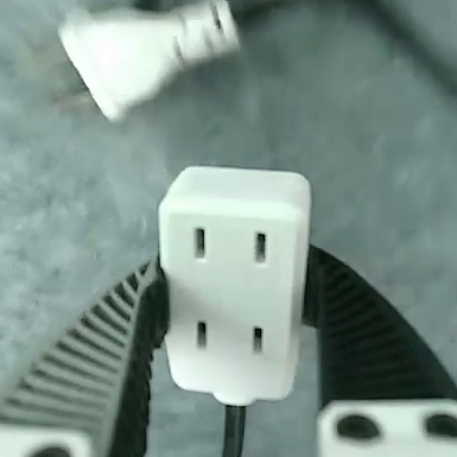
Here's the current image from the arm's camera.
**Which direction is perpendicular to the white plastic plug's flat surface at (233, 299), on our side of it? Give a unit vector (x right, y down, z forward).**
x=-0.18, y=0.43, z=-0.88

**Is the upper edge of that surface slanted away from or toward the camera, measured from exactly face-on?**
Toward

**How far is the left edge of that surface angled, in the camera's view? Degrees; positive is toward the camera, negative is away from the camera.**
-12

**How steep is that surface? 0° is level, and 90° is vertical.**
16 degrees

